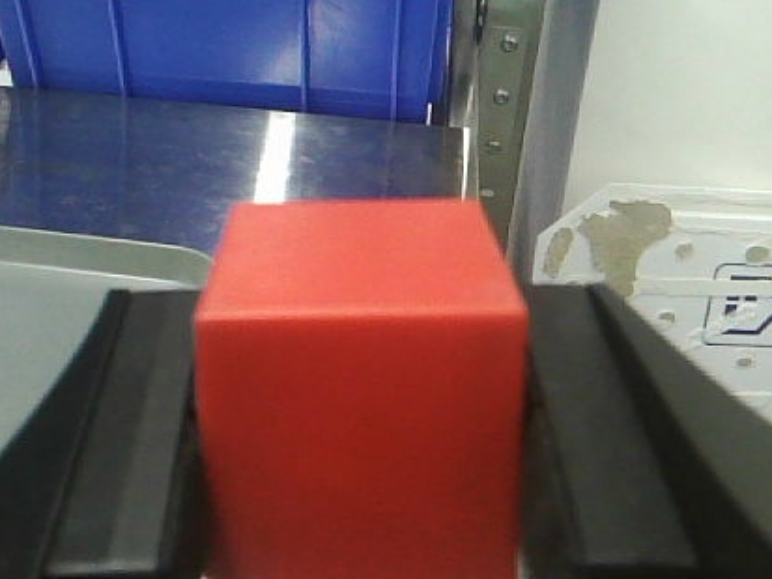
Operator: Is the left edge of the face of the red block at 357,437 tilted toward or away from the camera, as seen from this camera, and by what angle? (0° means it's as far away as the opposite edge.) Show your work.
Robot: Normal (right, down, forward): x=0.12, y=0.54, z=-0.83
Result: 7 deg toward the camera.
